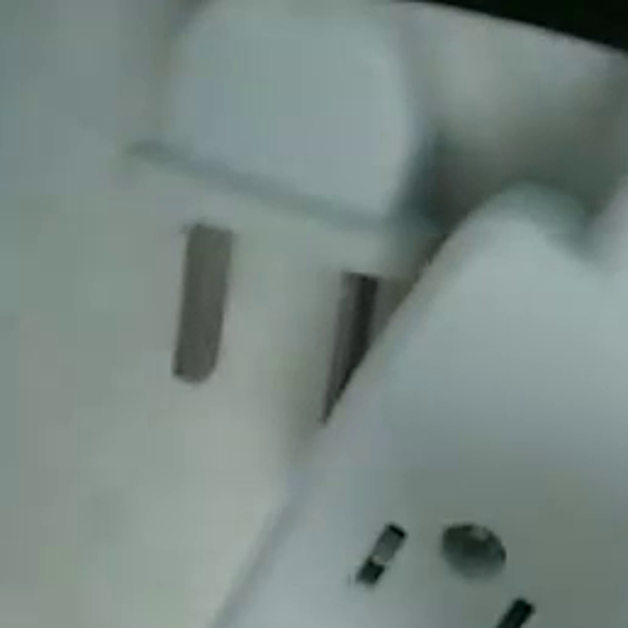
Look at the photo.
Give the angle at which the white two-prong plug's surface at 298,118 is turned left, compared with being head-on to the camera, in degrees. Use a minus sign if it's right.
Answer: 24
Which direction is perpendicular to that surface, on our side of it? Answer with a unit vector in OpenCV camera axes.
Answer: x=-0.39, y=0.24, z=-0.89
